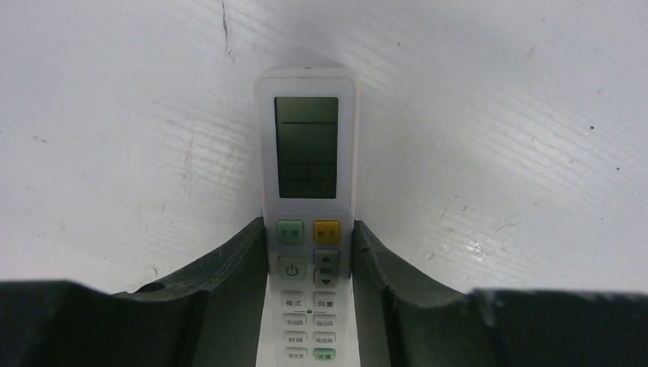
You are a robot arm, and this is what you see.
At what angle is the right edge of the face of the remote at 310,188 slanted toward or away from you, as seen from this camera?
2 deg toward me
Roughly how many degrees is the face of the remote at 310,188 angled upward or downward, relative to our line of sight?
27 deg downward
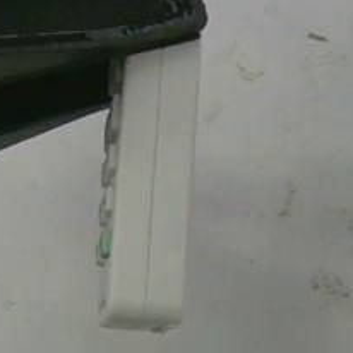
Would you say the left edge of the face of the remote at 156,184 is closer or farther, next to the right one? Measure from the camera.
closer
